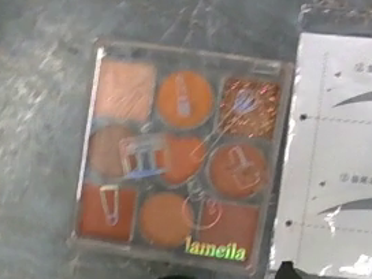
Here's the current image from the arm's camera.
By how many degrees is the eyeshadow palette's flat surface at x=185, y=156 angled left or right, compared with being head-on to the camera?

left by 2 degrees

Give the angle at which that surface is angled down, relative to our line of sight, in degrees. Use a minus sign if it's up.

3

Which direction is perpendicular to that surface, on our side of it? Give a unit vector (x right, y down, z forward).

x=-0.03, y=0.02, z=-1.00

